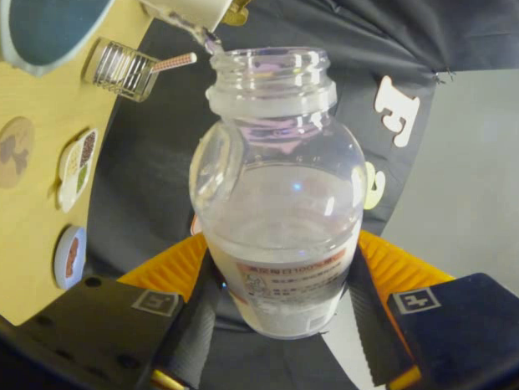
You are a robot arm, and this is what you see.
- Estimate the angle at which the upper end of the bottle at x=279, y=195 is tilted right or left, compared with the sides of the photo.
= 5 degrees left
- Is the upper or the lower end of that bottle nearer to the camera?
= The upper end
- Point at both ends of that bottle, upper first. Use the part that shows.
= x=269, y=47 and x=293, y=338
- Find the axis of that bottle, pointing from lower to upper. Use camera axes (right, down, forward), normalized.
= (-0.08, -0.93, -0.36)
